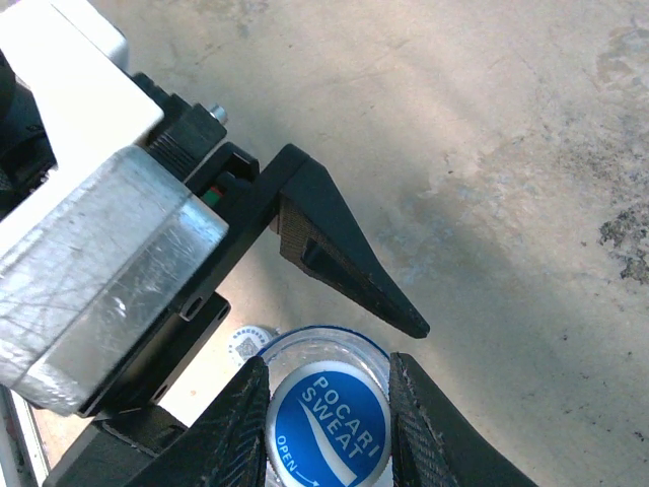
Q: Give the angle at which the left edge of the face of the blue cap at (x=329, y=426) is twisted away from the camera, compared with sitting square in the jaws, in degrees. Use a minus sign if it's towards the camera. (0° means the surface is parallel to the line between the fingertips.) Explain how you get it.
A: Normal (right, down, forward): [0.08, -0.35, -0.94]
Line between the fingertips: [1.00, -0.01, -0.02]
Result: -6
